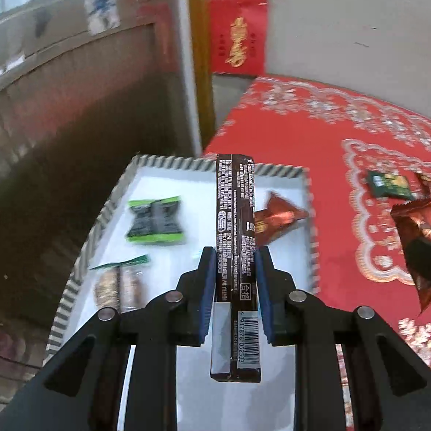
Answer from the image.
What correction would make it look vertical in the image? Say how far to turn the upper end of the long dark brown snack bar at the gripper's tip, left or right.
0°
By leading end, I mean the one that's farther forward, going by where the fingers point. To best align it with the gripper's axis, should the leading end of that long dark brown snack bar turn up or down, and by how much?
turn it down by 43°
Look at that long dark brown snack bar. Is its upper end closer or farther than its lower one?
farther
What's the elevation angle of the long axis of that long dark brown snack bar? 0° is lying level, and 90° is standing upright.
11°
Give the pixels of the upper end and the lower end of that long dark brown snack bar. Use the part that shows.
(236, 154) and (234, 383)
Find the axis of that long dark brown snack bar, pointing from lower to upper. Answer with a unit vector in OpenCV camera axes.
(0.05, -0.90, 0.44)
